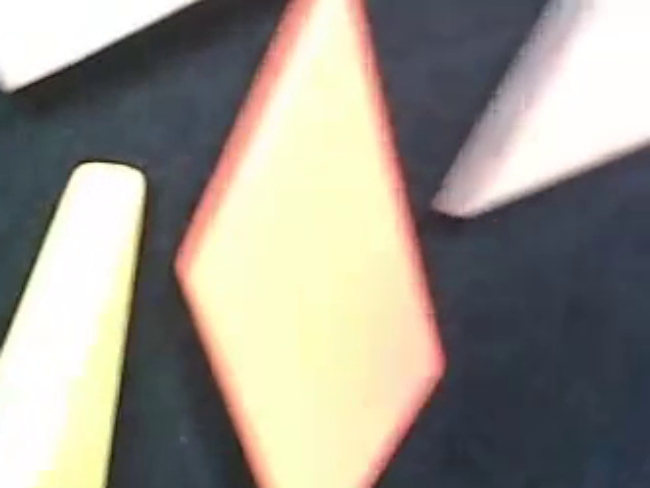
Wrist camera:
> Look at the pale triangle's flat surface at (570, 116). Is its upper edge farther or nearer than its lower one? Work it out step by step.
Normal (right, down, forward): x=0.35, y=0.21, z=-0.91
Result: nearer
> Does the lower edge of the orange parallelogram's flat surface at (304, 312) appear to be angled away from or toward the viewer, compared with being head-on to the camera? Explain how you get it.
Normal (right, down, forward): x=0.47, y=0.17, z=-0.87
Result: away
